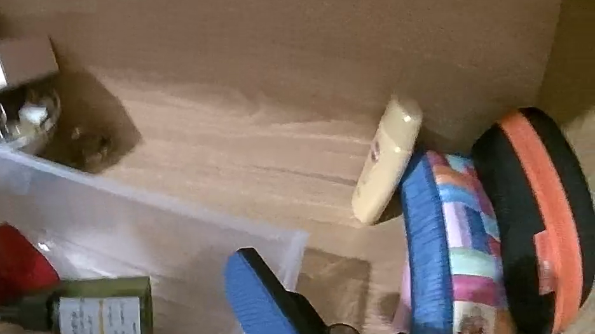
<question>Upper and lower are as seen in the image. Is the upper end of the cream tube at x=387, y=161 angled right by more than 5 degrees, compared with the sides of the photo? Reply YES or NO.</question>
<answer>YES</answer>
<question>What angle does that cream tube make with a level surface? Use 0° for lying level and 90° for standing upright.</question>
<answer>88 degrees</answer>
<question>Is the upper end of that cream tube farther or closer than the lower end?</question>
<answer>closer</answer>
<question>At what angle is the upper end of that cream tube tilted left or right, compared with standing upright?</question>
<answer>2 degrees left</answer>
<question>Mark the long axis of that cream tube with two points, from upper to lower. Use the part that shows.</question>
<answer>x=408, y=98 and x=361, y=222</answer>
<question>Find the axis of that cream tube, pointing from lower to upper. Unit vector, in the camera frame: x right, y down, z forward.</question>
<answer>x=0.20, y=-0.76, z=-0.61</answer>
